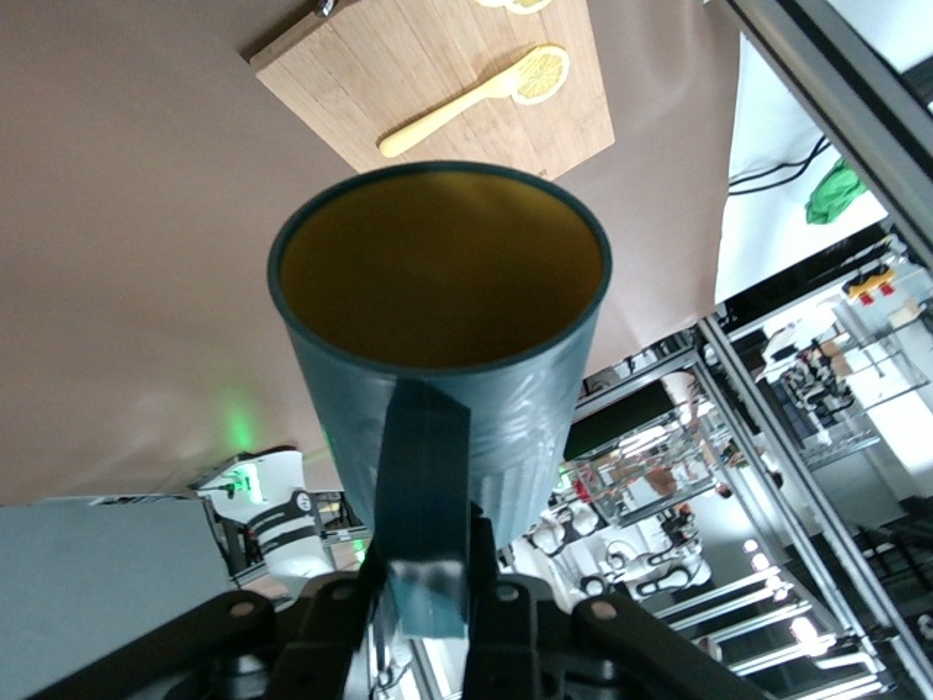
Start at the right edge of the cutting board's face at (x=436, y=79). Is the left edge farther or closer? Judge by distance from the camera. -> closer
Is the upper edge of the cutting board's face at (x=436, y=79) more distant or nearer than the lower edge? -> nearer
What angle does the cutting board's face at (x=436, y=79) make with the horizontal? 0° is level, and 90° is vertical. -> 1 degree
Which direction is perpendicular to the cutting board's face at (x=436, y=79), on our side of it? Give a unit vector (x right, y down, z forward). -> [0.38, 0.86, -0.34]
